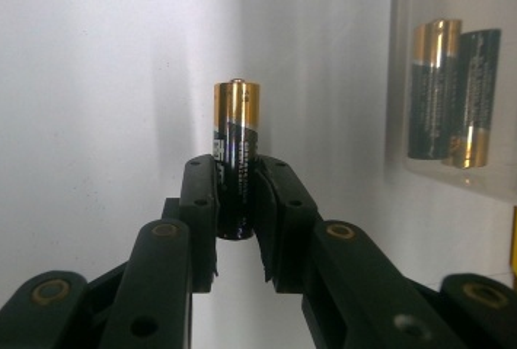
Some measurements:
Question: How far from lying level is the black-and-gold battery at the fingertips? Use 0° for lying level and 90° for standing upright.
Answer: 9°.

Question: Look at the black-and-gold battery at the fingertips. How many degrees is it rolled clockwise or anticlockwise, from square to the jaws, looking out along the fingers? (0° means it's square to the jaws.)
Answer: Anticlockwise by 2°.

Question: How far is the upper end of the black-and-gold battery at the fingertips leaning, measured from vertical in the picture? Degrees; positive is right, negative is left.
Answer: 0

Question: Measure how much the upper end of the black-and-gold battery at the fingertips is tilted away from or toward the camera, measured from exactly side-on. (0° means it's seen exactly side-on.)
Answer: Toward by 20°.

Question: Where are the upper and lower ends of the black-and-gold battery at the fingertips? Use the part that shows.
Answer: 236,79 and 235,239

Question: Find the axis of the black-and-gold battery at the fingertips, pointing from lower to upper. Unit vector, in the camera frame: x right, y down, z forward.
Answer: x=0.03, y=-0.93, z=-0.36

